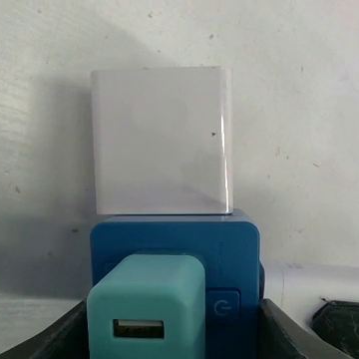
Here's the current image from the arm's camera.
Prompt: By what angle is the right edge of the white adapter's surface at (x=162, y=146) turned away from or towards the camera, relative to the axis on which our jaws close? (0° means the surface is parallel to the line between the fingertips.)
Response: Towards the camera by 3 degrees.

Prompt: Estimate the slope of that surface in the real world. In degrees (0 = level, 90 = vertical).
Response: 49 degrees.

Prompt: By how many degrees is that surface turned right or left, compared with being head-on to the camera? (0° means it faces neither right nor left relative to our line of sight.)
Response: Left by 8 degrees.

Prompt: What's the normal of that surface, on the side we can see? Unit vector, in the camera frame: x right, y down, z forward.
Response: x=-0.10, y=-0.07, z=-0.99

